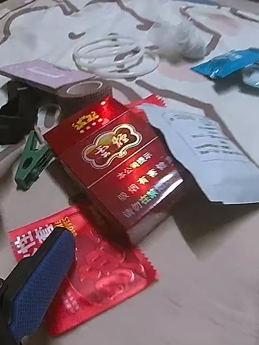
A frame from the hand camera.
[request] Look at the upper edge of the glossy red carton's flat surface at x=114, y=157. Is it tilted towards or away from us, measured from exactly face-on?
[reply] away from us
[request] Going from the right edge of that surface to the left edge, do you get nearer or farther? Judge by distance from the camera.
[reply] farther
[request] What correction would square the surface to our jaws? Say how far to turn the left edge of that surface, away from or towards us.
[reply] turn it 2° away from us
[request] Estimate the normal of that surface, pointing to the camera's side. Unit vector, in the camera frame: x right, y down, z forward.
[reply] x=-0.13, y=-0.56, z=-0.82
